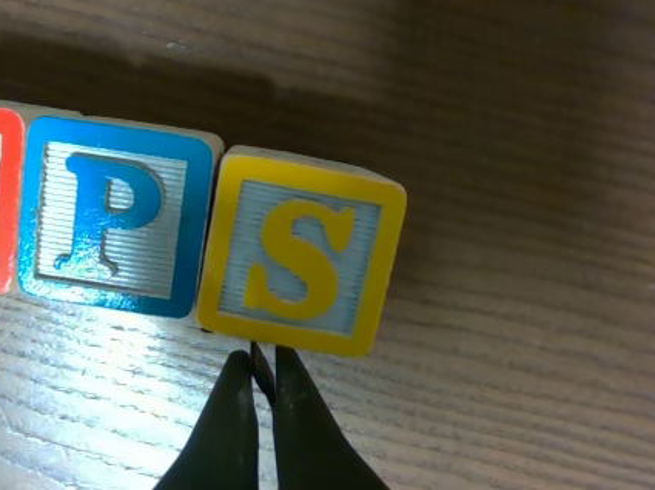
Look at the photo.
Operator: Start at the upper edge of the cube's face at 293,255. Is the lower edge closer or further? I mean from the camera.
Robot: further
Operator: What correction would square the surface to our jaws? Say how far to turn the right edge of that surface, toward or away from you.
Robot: 0°
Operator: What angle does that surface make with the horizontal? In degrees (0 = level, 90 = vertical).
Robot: 2°
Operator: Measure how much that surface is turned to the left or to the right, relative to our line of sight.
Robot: right by 5°
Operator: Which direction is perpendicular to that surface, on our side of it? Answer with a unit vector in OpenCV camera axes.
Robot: x=0.14, y=0.26, z=-0.96
